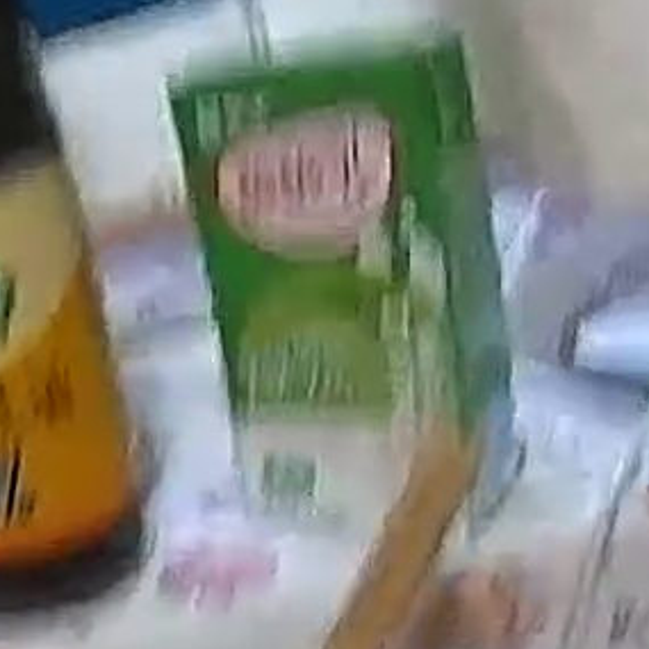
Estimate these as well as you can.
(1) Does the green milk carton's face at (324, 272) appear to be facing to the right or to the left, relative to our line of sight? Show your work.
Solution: Normal (right, down, forward): (-0.38, 0.29, -0.88)
Result: left
